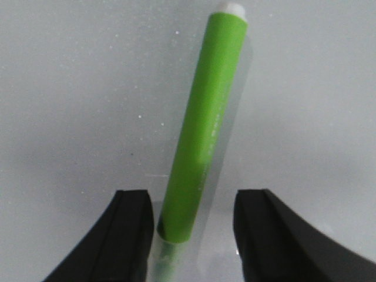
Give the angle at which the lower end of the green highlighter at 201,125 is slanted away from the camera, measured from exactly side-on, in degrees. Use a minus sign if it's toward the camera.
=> 5
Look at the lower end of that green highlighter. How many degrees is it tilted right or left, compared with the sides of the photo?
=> Left by 14°
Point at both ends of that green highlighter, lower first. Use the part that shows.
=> 173,243 and 232,3
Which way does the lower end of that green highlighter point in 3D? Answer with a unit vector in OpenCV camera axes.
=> x=-0.23, y=0.96, z=0.13
